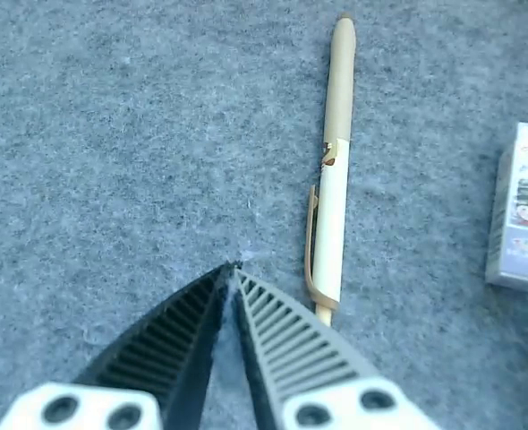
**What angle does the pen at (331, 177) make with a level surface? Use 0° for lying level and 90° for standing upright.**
0°

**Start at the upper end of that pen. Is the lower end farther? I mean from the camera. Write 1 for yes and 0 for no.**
0

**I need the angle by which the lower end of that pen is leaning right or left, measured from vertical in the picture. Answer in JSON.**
{"direction": "left", "degrees": 5}

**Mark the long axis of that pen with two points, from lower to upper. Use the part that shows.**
(318, 324) and (345, 16)

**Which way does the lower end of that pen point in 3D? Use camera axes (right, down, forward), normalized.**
x=-0.13, y=0.95, z=-0.30

